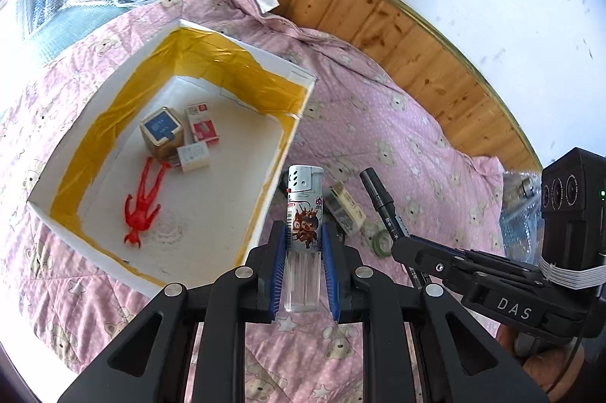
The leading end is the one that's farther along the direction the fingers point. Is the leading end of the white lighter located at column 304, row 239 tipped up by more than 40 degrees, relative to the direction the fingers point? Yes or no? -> yes
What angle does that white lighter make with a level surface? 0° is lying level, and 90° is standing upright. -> 15 degrees
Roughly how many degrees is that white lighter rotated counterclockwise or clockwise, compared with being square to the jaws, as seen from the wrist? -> 0 degrees
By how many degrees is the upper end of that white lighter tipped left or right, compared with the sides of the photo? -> 0 degrees
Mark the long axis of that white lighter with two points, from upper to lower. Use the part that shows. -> column 304, row 165 and column 304, row 312
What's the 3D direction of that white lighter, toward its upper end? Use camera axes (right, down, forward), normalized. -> [0.00, -1.00, 0.06]
